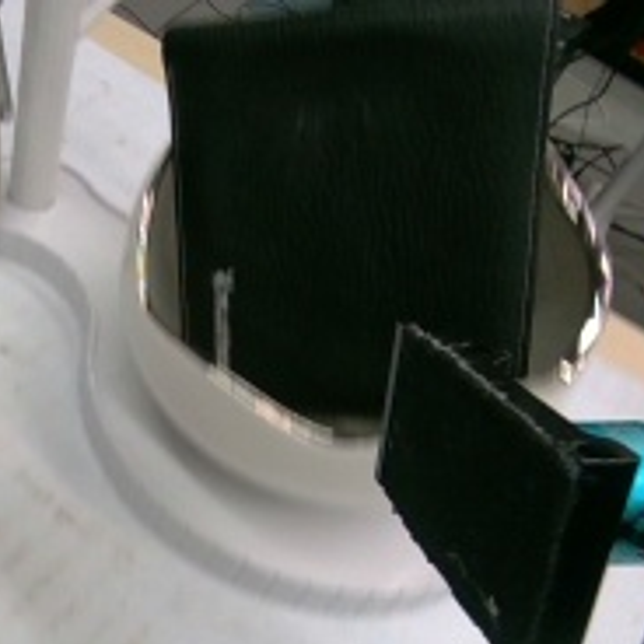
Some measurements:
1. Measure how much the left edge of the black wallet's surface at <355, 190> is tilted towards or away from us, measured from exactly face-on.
away by 7 deg
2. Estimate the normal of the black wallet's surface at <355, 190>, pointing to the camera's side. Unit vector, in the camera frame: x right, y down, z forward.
(-0.16, 0.16, -0.97)
